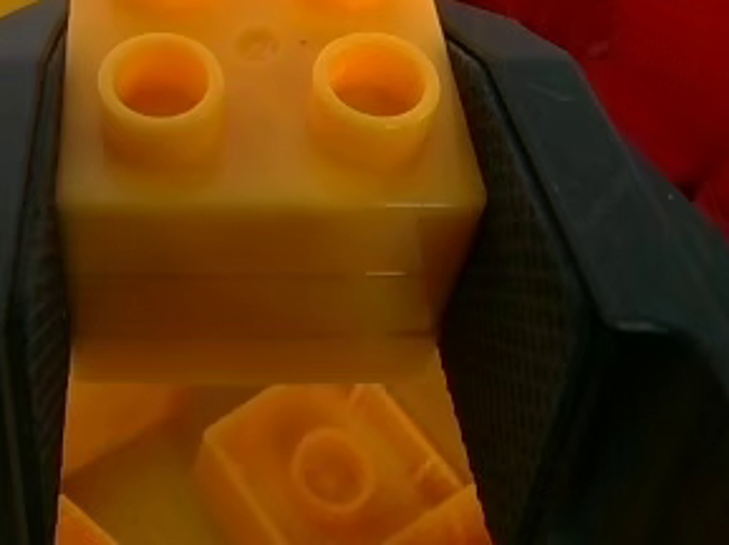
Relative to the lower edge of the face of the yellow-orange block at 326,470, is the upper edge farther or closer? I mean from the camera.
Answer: Farther.
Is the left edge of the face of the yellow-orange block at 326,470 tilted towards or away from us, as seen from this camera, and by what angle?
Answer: Towards us by 6 degrees.
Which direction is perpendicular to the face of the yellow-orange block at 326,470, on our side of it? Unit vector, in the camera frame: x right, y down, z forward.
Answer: [0.13, -0.44, -0.89]
